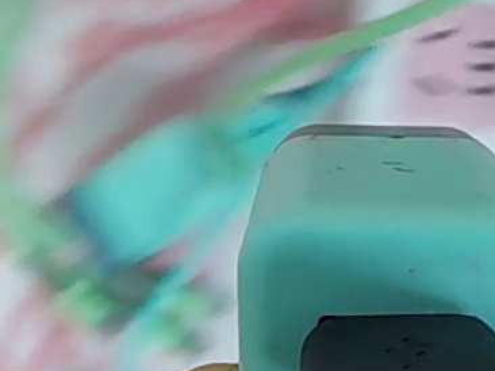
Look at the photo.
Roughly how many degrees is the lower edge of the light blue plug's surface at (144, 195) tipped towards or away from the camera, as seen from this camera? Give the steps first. Normal (right, down, forward): [-0.09, -0.05, -0.99]
Result: towards by 2 deg
